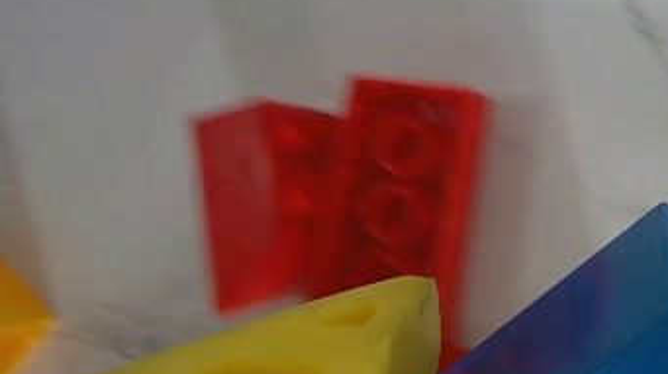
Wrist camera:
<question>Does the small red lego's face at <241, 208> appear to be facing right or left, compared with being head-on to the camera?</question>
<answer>Left.</answer>
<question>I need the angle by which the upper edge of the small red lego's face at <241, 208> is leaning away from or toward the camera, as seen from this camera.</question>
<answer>0 degrees.</answer>
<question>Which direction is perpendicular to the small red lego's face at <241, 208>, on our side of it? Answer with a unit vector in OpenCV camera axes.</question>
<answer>[-0.48, -0.02, -0.87]</answer>
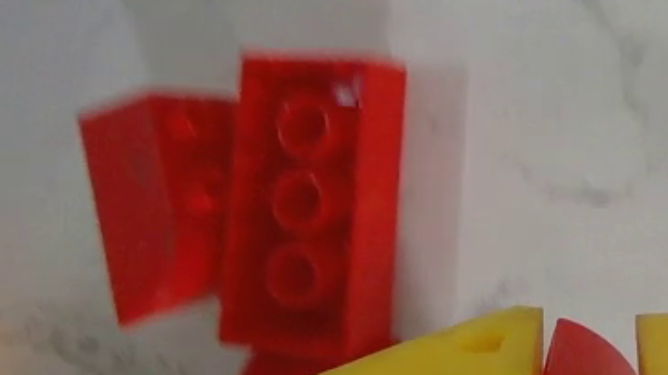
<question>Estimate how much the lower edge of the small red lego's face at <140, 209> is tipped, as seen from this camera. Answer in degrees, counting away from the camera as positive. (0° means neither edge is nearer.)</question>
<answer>5</answer>
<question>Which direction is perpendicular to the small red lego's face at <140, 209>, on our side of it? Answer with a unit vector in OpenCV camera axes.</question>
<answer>[-0.52, 0.06, -0.85]</answer>
